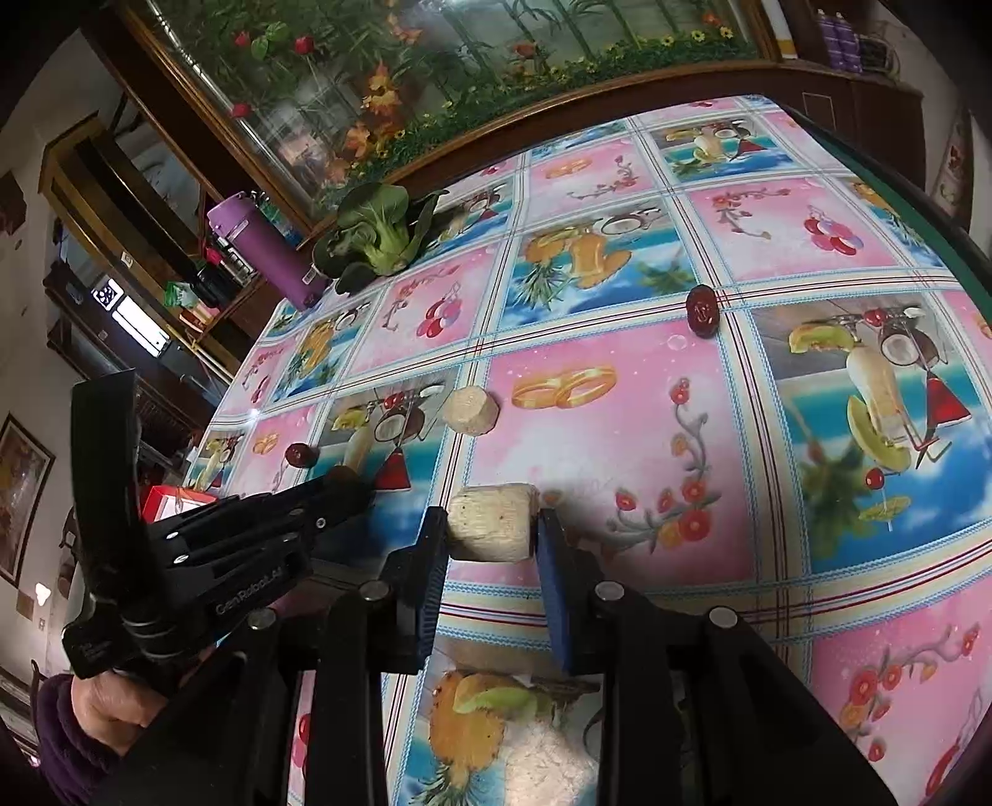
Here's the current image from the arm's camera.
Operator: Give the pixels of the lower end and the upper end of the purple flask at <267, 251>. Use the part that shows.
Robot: <317, 302> and <219, 199>
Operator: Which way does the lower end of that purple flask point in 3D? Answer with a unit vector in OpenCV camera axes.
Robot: x=0.47, y=0.57, z=0.67
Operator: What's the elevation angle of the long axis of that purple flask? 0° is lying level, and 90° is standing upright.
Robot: 89 degrees
